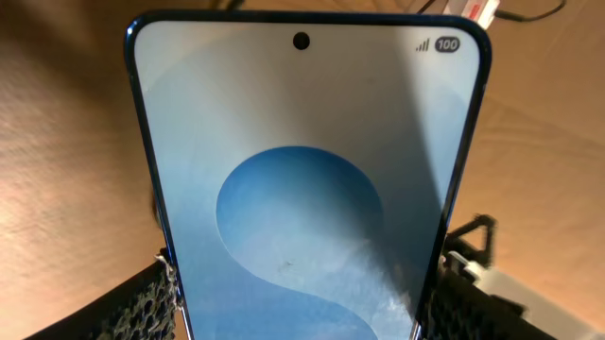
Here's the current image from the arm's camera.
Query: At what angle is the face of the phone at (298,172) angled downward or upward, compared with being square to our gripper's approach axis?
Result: 3° upward
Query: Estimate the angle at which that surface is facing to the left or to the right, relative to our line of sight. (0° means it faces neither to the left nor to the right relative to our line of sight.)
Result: 3° to the left
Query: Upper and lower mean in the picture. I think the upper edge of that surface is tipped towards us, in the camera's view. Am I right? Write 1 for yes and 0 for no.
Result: 1
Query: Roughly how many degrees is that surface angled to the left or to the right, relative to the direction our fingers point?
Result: 2° to the left
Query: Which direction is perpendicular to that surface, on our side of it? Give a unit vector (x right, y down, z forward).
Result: x=-0.04, y=0.39, z=-0.92
